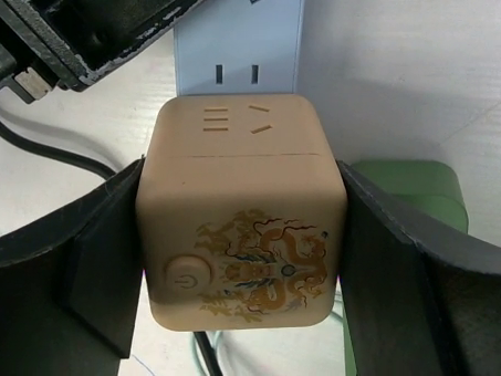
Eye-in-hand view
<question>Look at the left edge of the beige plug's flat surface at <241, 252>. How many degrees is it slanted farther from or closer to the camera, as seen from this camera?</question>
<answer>2° closer to the camera</answer>
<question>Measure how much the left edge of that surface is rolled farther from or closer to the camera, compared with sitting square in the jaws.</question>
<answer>2° closer to the camera</answer>
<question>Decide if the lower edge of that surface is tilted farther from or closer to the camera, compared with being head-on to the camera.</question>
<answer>farther from the camera</answer>
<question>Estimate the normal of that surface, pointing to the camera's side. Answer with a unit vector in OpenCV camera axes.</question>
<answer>x=0.05, y=0.52, z=-0.85</answer>
